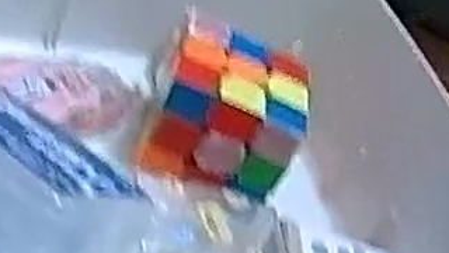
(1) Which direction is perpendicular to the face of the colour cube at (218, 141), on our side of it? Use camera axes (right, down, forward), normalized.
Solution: (-0.08, 0.56, -0.83)
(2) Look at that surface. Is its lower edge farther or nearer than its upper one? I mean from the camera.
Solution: farther
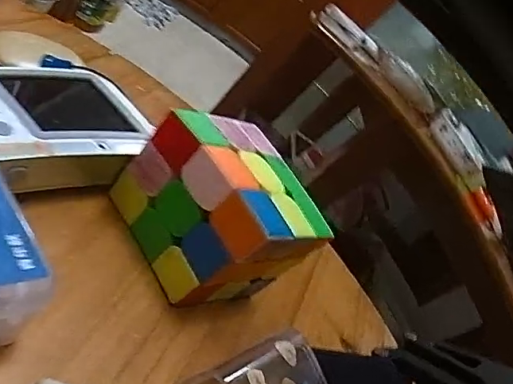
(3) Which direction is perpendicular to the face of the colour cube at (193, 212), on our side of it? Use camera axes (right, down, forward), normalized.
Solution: (-0.52, -0.01, -0.85)
